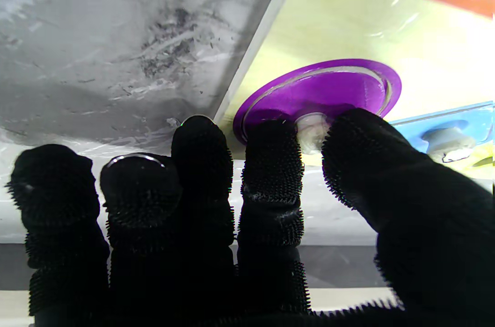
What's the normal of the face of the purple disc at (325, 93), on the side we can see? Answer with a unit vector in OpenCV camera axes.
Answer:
(0.10, 0.88, -0.46)
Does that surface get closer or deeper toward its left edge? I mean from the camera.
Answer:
closer
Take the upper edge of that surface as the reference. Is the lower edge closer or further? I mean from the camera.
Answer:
further
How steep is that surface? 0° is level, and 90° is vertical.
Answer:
2 deg
